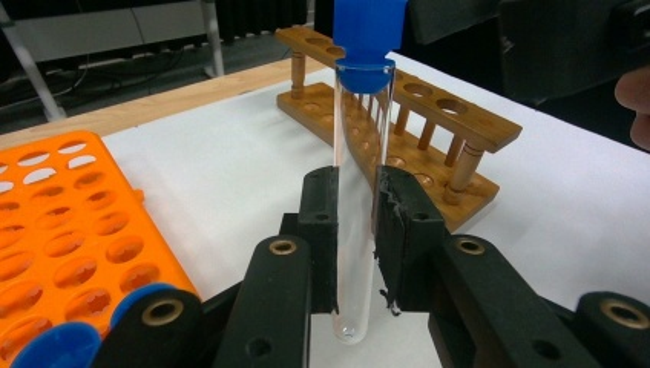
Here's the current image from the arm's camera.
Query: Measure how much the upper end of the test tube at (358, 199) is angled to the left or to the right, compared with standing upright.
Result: 8 degrees to the left
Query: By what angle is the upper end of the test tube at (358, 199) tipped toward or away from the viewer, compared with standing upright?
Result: 13 degrees away from the viewer
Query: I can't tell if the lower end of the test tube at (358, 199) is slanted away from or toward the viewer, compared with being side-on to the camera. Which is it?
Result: away from the viewer
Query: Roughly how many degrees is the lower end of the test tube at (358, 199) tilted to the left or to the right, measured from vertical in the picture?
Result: 2 degrees to the left
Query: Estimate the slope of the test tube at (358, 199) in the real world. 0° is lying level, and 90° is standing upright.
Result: 75 degrees
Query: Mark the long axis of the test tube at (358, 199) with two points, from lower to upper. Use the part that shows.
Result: (352, 344) and (363, 60)
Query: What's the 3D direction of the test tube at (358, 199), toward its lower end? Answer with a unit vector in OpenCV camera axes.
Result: [0.02, 0.89, 0.46]
